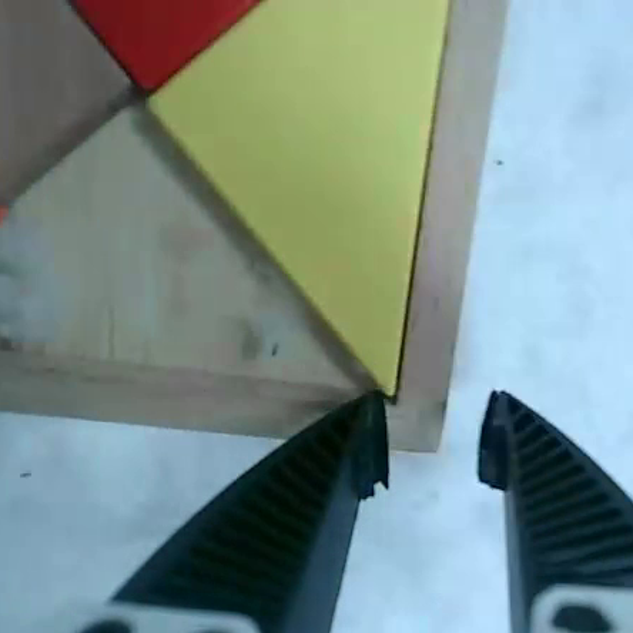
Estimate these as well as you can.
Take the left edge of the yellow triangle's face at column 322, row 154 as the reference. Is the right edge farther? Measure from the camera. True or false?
False.
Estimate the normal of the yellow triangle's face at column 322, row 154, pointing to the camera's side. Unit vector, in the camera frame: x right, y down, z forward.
(-0.15, 0.20, -0.97)
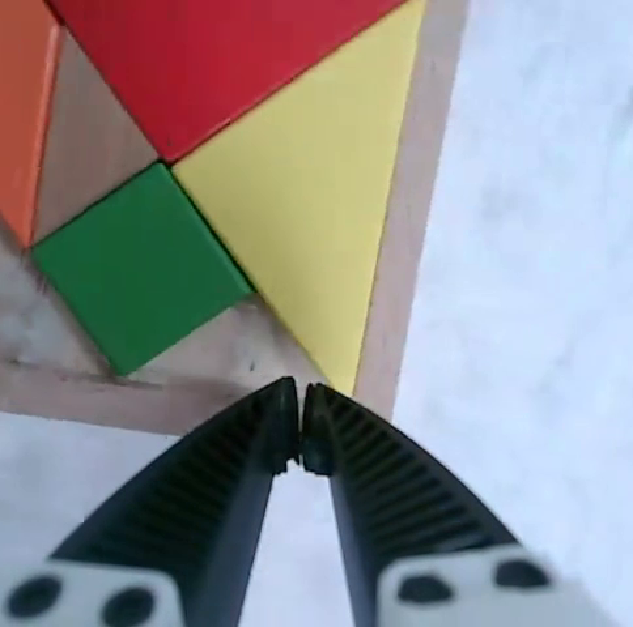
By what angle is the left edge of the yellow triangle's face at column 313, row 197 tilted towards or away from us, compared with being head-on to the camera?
3° towards us.
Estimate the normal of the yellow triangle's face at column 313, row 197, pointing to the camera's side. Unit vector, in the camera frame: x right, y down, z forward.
(0.06, 0.13, -0.99)
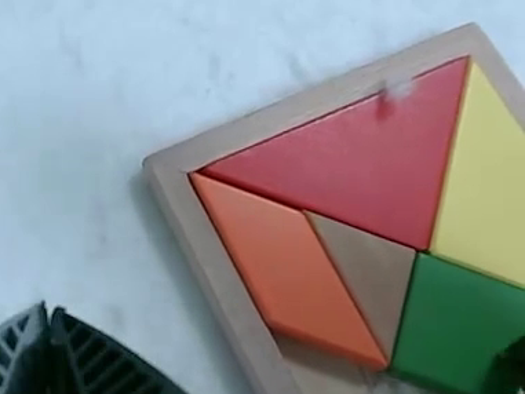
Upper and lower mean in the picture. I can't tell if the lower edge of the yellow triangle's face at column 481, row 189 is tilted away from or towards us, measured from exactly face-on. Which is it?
Towards us.
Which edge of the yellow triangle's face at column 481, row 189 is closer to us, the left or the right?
The left edge.
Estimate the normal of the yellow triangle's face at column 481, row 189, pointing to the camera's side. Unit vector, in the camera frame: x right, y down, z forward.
(0.31, -0.31, -0.90)
